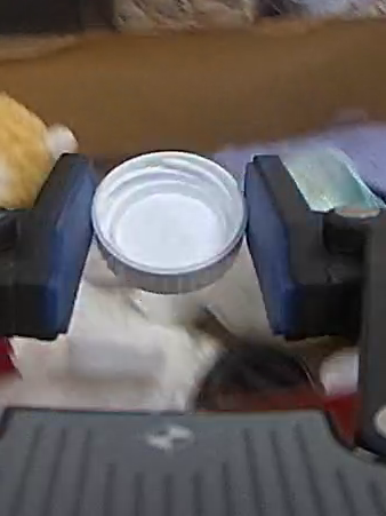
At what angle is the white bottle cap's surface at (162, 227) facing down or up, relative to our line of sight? up by 19°
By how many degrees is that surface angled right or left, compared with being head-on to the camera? 0°
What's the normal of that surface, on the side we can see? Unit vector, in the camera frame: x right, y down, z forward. x=0.03, y=-0.29, z=-0.96
